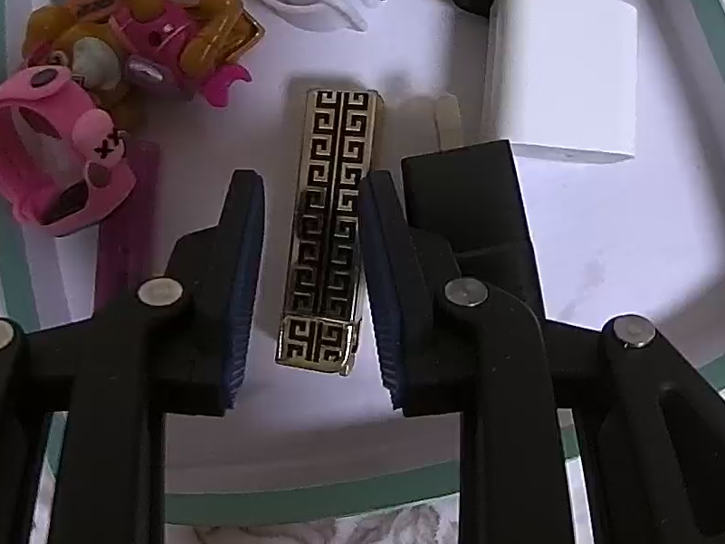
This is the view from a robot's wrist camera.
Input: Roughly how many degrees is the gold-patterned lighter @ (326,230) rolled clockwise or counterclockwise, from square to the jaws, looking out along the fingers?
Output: Clockwise by 7°
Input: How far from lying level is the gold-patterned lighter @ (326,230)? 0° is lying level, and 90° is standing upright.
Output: 0°
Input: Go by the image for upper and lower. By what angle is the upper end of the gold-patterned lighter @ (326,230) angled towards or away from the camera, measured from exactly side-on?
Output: Towards by 3°
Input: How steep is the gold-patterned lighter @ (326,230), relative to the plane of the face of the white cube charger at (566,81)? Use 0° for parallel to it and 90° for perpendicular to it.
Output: 0°
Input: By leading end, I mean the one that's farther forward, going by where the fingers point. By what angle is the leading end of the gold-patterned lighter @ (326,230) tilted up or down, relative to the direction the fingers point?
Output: Up by 59°
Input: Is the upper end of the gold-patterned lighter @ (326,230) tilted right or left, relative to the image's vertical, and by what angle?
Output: Right by 6°
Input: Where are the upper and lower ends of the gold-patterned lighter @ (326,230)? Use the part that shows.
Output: (340,88) and (311,371)
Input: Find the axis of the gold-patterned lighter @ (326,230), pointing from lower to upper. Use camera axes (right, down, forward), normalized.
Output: (0.10, -0.99, -0.12)
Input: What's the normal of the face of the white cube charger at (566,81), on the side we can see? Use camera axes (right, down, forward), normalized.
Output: (-0.02, 0.12, -0.99)
